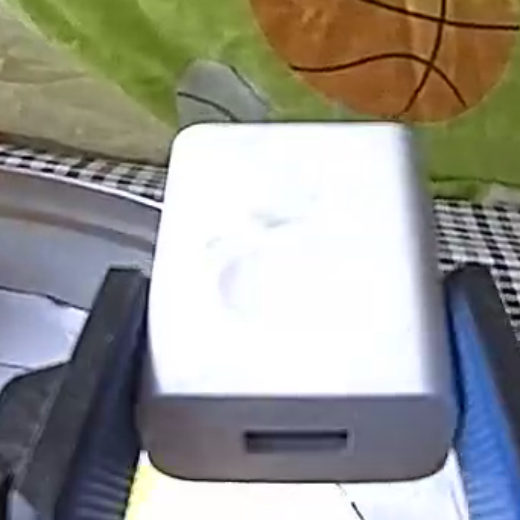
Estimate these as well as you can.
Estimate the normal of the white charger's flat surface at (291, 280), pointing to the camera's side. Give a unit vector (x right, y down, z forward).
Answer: (-0.09, -0.63, -0.77)
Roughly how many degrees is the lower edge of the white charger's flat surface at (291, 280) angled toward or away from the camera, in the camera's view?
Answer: toward by 38 degrees
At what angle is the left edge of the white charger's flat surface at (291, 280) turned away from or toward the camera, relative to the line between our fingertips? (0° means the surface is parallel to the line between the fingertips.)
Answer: away by 4 degrees
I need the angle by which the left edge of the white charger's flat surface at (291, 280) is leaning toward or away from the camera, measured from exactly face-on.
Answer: away by 5 degrees
